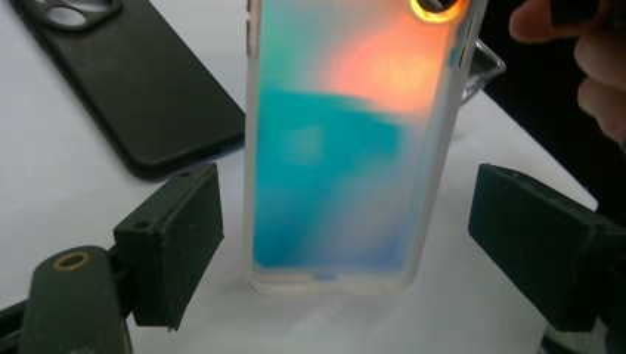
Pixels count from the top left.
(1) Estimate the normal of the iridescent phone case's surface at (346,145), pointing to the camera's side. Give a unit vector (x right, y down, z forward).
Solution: [0.16, 0.35, -0.92]
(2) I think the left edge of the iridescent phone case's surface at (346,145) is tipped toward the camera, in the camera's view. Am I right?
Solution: Yes.
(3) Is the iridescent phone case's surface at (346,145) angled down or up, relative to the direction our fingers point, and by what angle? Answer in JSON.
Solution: {"direction": "down", "degrees": 4}
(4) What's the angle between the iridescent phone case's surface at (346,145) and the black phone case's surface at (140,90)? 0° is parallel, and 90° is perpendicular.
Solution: 57 degrees.
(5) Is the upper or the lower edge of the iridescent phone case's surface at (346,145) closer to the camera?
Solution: The upper edge.
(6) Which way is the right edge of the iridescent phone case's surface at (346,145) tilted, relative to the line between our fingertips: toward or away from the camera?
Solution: Away.
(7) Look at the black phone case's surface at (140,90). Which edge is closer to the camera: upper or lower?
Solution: The lower edge.
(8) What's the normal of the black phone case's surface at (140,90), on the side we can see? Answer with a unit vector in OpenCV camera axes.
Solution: [0.42, -0.54, -0.73]
